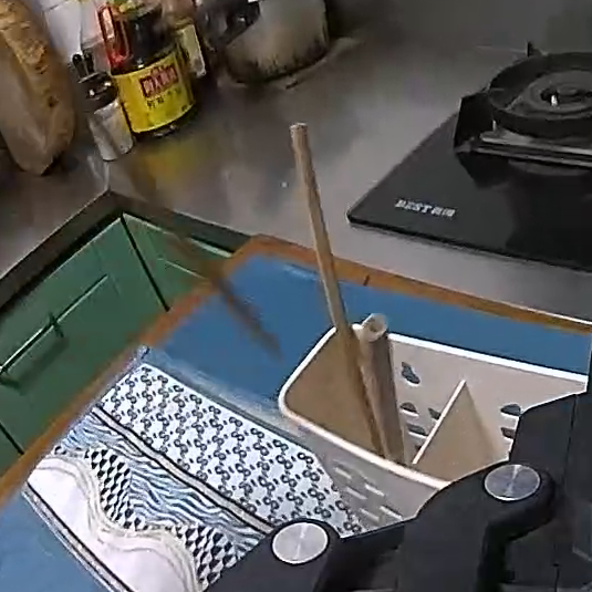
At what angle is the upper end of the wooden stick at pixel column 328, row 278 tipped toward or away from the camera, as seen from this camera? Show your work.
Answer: Ends: upper column 300, row 122; lower column 368, row 432
Axis, lower to upper (right, down, forward): (-0.22, -0.96, -0.19)
Result: 11 degrees toward the camera
